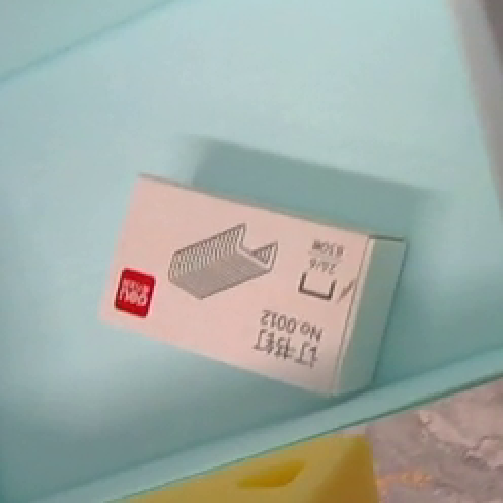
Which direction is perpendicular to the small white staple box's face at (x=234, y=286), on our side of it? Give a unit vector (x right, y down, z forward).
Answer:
[-0.58, -0.07, -0.81]
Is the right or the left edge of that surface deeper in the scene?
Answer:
Left.
